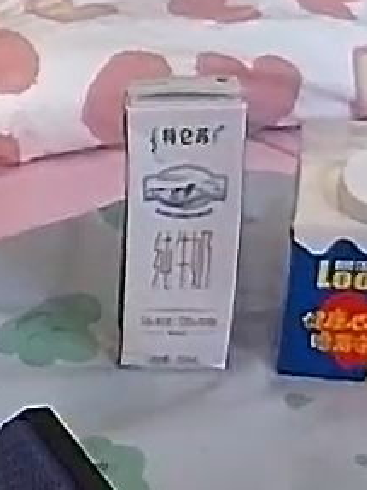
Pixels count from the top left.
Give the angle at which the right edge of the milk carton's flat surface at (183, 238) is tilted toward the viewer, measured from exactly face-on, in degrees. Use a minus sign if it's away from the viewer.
-3
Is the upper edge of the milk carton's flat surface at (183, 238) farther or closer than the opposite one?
closer
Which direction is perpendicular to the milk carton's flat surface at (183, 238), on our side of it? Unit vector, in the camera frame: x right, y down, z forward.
(0.04, 0.45, -0.89)
